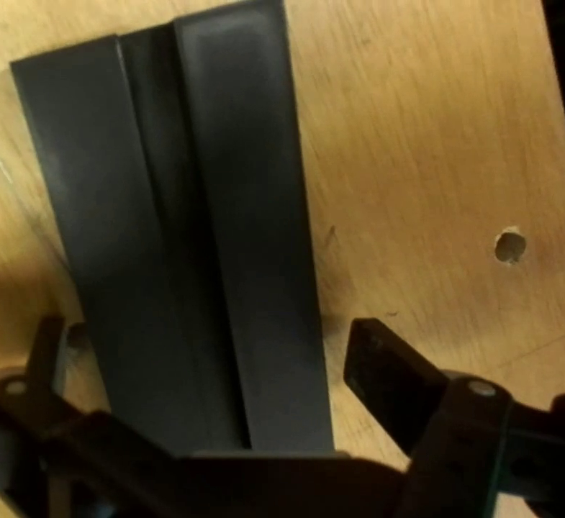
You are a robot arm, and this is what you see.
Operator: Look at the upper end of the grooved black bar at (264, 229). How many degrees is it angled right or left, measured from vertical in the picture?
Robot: 9° left
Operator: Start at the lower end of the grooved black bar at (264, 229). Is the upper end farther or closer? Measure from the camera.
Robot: Closer
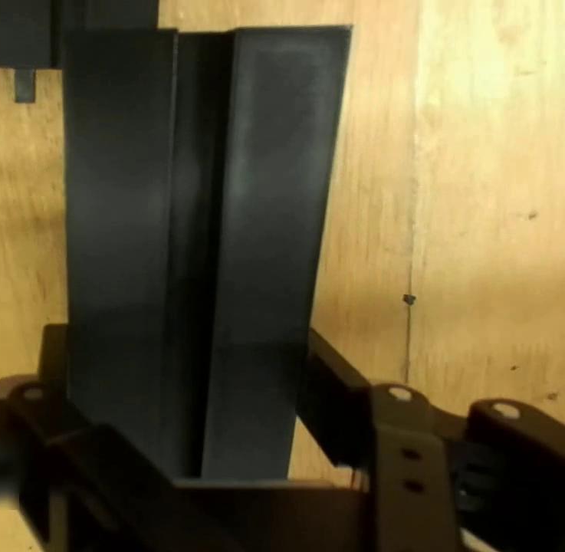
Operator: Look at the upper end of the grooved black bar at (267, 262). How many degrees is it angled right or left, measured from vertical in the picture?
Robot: 7° right
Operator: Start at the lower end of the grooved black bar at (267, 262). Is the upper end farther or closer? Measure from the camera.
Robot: Closer
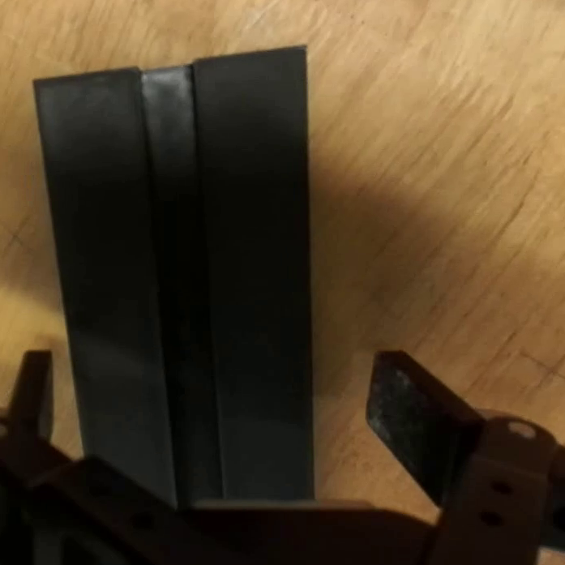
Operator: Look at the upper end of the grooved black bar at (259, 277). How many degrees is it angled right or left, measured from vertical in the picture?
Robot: 3° left
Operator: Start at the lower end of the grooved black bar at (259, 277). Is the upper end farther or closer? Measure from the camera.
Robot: Closer
